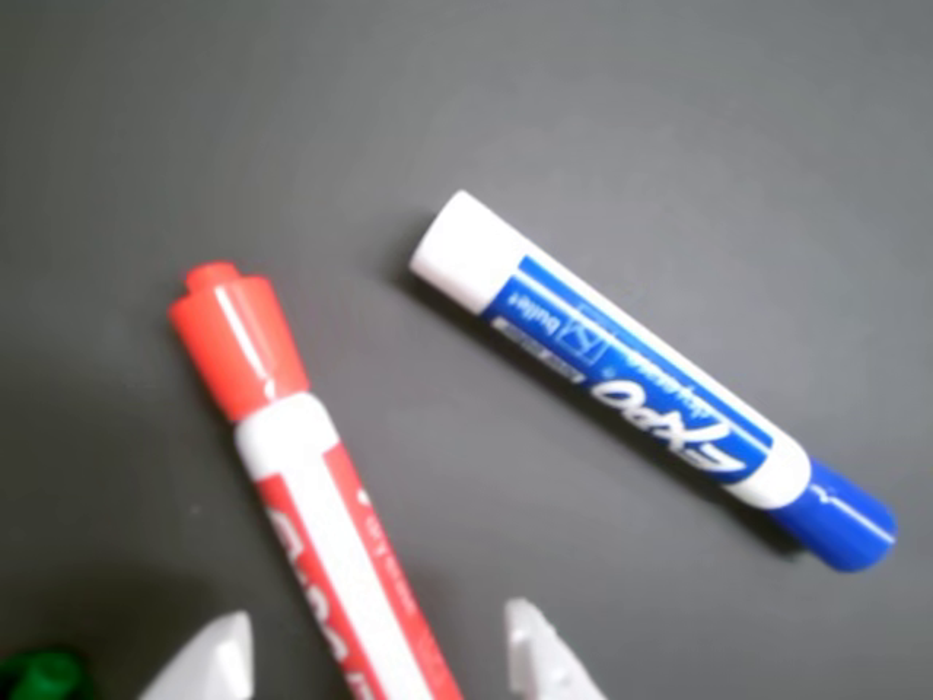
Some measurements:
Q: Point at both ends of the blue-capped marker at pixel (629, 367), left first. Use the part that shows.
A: (433, 224) and (883, 554)
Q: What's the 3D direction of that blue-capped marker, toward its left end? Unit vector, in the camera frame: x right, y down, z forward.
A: (-0.81, -0.57, -0.10)
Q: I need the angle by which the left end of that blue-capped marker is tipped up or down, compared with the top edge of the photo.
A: up by 36 degrees
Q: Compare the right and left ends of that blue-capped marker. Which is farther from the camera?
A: the right end
